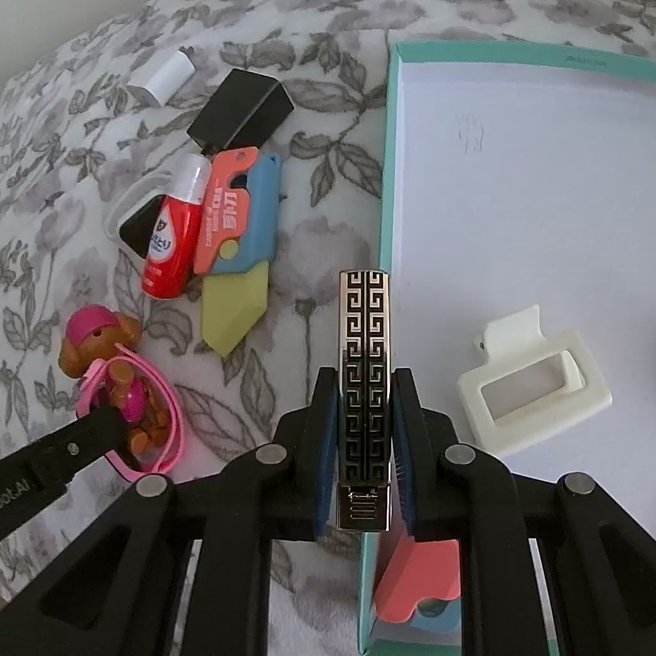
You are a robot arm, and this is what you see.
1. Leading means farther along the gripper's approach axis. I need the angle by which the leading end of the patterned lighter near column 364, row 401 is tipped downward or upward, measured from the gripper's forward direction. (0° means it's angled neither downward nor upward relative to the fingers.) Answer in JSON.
{"direction": "up", "degrees": 63}
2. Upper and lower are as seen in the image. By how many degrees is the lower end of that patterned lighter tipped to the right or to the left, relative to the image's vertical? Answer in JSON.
{"direction": "left", "degrees": 1}
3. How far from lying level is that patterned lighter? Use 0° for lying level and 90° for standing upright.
7 degrees
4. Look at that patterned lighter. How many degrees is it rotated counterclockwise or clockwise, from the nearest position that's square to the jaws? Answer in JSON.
{"direction": "CW", "degrees": 1}
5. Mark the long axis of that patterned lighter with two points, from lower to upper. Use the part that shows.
column 362, row 531 and column 365, row 269
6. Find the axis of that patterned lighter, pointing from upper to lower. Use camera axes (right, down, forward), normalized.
(-0.02, 1.00, -0.09)
